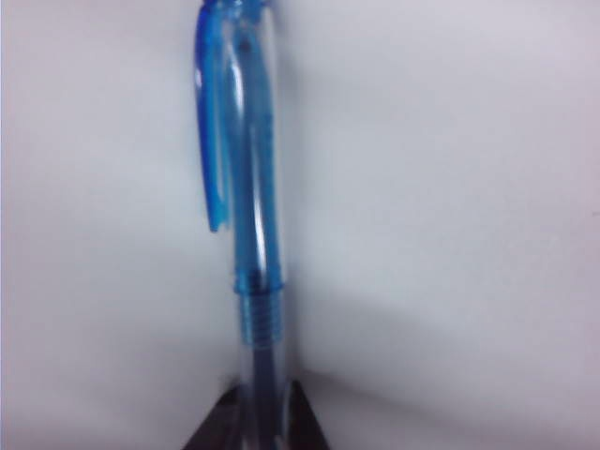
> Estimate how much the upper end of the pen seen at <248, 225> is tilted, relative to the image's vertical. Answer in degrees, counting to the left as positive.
6
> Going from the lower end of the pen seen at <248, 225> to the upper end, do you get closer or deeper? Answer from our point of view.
Closer
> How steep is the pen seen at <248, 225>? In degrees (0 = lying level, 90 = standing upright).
4°
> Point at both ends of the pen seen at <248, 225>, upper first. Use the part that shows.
<222, 0> and <272, 449>
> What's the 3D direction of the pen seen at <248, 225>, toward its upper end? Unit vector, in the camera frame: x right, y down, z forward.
[-0.08, -0.96, -0.25]
